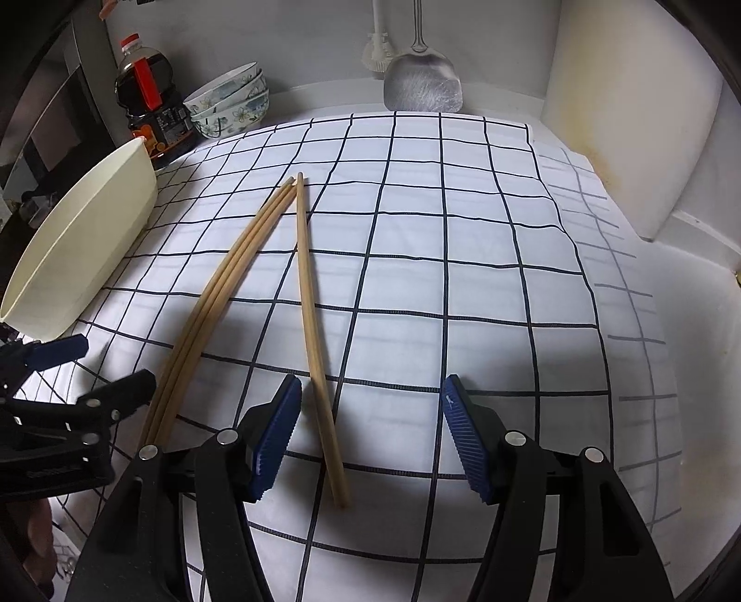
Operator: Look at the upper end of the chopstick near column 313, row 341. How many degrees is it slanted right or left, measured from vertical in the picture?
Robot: 8 deg left.
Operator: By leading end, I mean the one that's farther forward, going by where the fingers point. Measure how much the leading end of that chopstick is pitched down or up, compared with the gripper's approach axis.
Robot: 43 deg up.
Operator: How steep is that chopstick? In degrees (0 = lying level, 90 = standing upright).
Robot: 0 deg.
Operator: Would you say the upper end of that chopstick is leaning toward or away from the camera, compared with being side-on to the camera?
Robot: Away.
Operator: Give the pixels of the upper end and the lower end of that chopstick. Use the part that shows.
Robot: column 298, row 173 and column 343, row 507
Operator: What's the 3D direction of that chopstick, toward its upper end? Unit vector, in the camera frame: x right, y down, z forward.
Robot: (-0.21, -0.80, 0.56)
